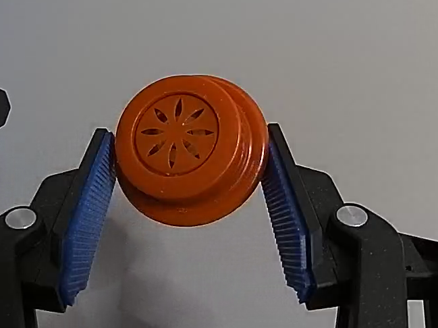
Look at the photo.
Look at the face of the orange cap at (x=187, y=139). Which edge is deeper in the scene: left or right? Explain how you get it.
Normal (right, down, forward): (-0.21, -0.27, -0.94)
Result: left
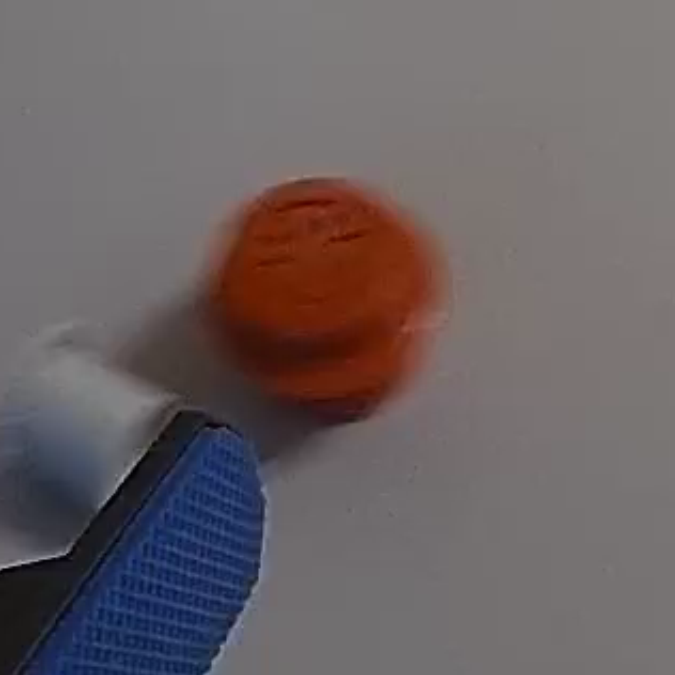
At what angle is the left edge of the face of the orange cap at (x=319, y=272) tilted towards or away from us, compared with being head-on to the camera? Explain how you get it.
Normal (right, down, forward): (-0.11, -0.50, -0.86)
Result: away by 8 degrees
